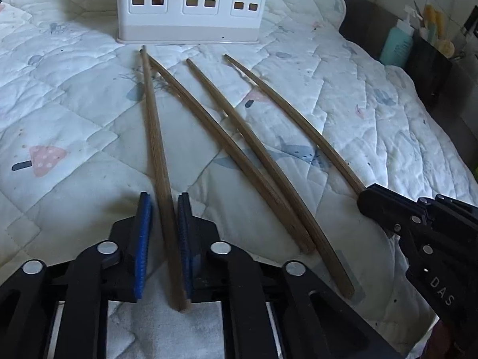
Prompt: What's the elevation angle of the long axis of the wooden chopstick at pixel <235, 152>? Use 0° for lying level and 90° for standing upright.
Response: 1°

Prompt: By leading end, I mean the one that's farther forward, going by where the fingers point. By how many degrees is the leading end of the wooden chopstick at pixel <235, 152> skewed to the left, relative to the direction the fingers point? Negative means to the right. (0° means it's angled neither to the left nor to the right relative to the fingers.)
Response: 30

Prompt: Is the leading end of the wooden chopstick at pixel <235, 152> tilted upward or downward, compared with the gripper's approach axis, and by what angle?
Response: upward by 31°

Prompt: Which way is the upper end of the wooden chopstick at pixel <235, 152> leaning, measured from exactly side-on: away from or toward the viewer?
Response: away from the viewer

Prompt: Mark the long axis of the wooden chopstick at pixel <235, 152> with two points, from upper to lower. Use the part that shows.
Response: <149, 57> and <313, 251>

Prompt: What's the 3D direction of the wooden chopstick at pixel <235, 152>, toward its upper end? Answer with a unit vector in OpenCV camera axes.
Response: (-0.59, -0.74, 0.34)

